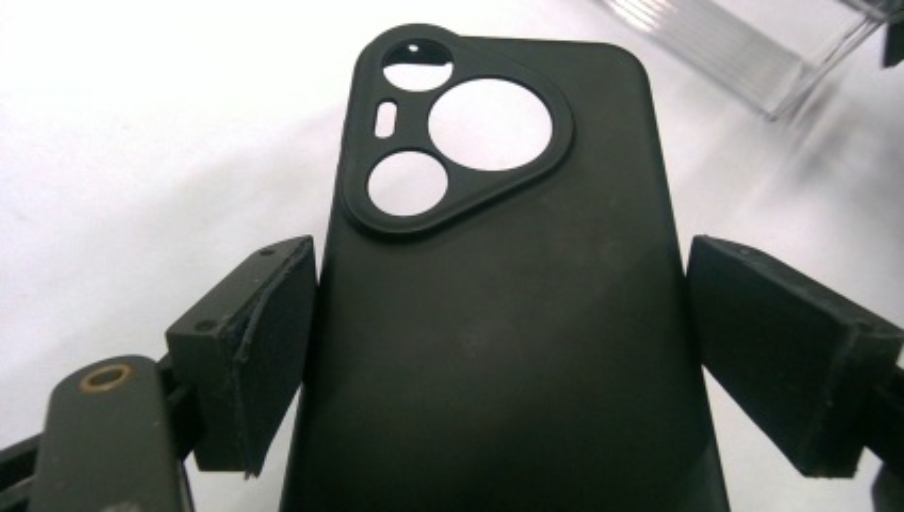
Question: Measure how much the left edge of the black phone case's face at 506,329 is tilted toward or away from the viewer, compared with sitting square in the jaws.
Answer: away by 2°

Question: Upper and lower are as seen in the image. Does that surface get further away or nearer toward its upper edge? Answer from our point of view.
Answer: further away

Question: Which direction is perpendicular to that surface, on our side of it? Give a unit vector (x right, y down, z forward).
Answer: [-0.03, -0.35, -0.94]

